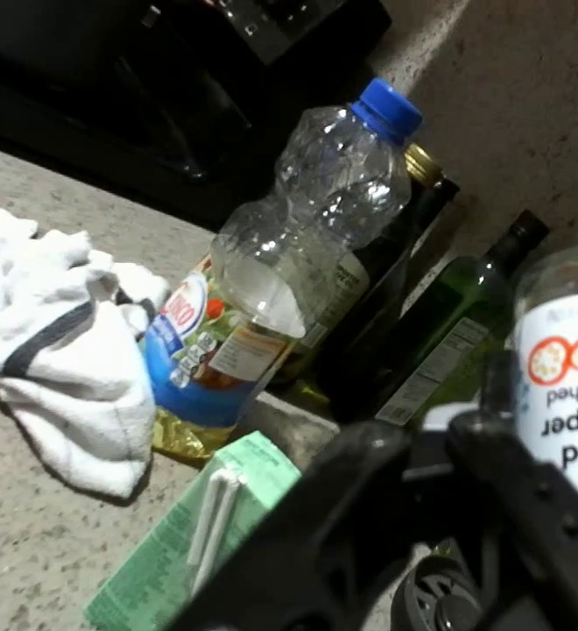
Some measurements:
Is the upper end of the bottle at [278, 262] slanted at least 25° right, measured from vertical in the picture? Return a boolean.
true

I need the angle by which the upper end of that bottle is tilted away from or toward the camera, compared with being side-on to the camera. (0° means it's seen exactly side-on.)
11° toward

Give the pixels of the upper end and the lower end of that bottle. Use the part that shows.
[399, 94] and [147, 443]

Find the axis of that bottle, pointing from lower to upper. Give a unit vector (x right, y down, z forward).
(0.56, -0.80, -0.23)

